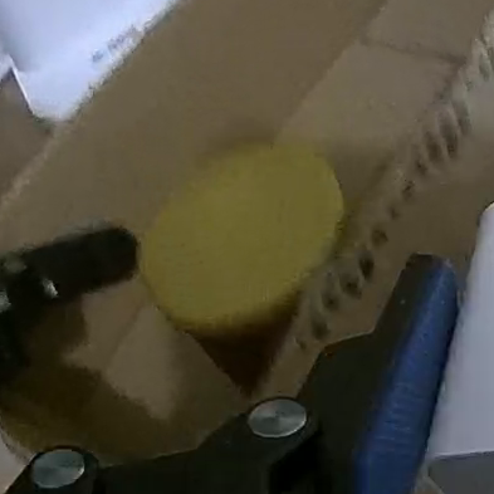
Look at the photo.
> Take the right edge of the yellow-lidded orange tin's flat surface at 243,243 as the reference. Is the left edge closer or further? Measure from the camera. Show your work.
Normal (right, down, forward): [-0.43, -0.60, -0.68]
Result: Further.
